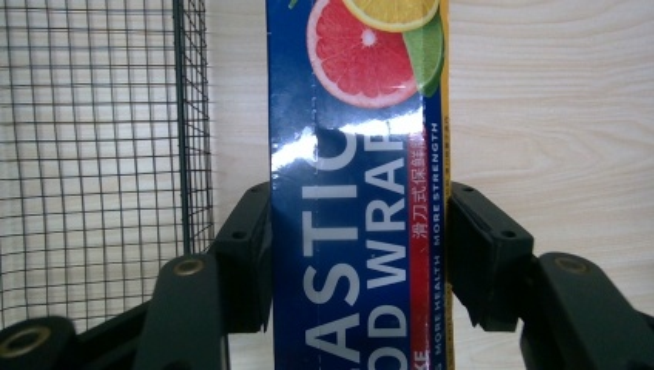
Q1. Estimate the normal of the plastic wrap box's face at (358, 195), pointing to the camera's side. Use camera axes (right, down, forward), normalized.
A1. (-0.02, -0.02, -1.00)

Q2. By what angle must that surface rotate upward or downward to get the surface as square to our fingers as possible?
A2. Turn it 18° down.

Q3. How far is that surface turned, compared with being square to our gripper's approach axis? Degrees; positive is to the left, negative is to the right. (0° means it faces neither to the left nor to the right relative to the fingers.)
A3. 1

